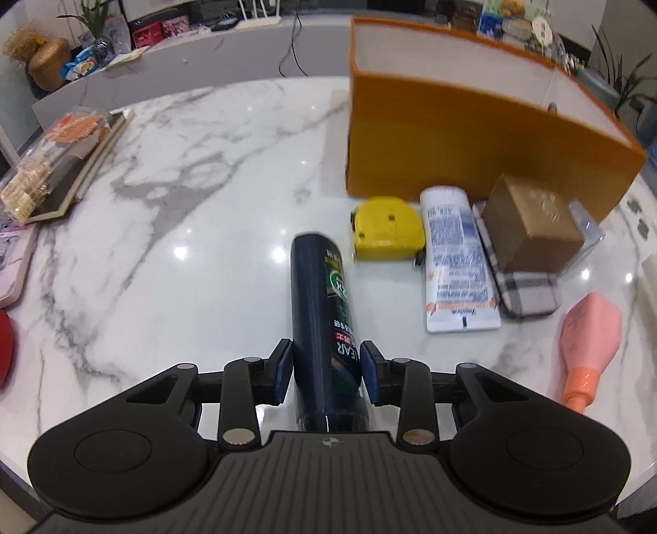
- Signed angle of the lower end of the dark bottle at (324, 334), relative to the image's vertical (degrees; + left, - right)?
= -7
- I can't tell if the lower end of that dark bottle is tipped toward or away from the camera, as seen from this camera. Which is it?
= Toward
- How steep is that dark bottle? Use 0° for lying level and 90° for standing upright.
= 10°
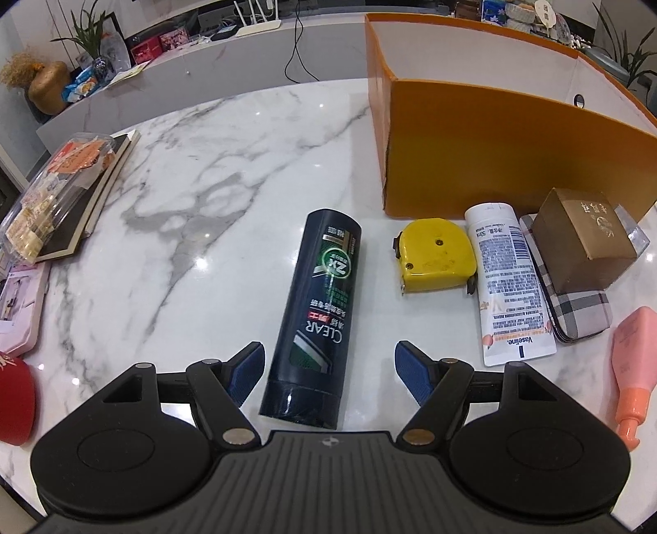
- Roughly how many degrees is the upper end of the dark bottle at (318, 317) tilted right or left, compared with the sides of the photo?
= Right by 9°
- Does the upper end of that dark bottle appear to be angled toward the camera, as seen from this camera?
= Nope
